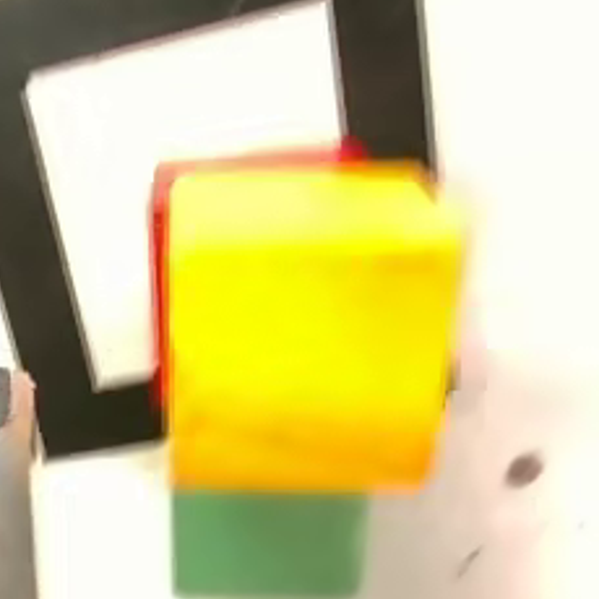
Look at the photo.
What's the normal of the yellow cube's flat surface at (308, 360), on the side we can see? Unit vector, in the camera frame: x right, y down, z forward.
[0.10, 0.30, -0.95]
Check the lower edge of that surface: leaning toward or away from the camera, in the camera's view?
away from the camera
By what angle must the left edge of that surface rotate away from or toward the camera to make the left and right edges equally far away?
turn it away from the camera by 7°
